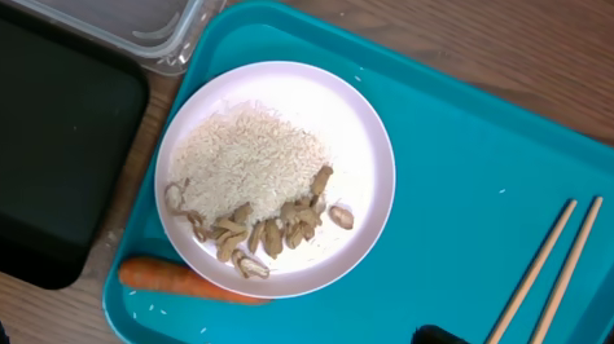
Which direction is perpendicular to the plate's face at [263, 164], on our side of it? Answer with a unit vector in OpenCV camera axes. [0.23, 0.08, -0.97]
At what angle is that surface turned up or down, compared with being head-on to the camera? 4° down
